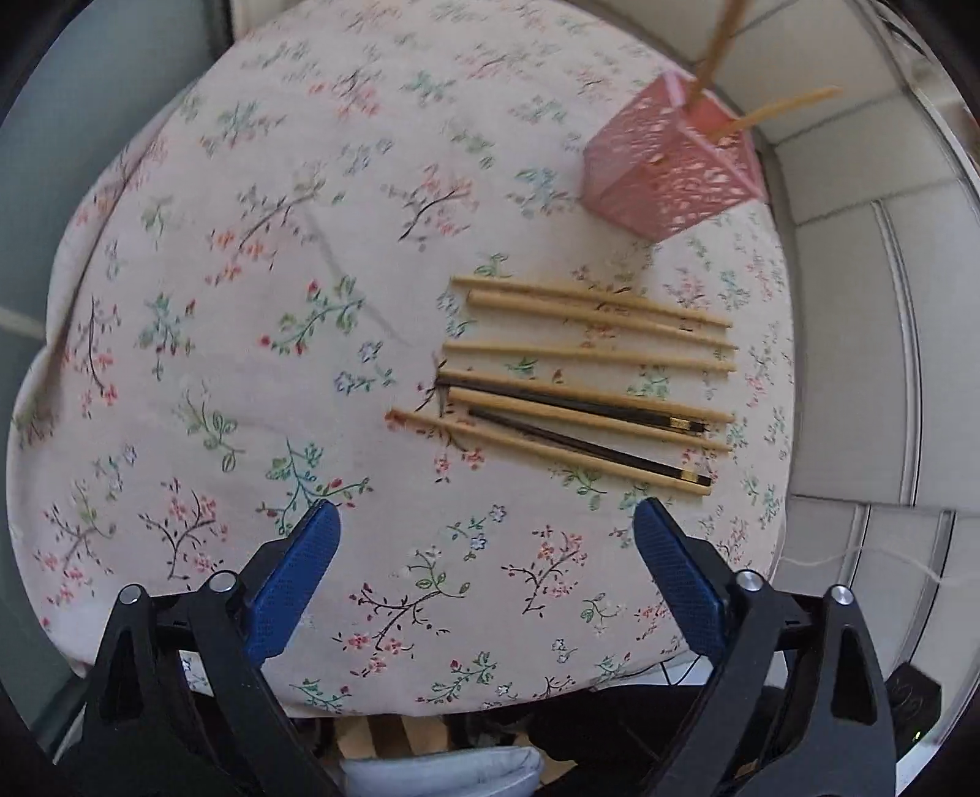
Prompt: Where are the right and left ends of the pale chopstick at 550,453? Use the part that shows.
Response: 710,492 and 391,408

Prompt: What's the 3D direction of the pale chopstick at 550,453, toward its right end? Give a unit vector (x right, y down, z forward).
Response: x=0.90, y=0.28, z=0.32

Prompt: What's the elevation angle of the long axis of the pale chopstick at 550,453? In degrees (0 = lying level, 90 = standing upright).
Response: 0°

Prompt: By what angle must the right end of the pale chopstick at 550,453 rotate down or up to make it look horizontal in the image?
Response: Turn it up by 15°

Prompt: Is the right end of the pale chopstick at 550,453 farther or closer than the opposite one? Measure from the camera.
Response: Farther

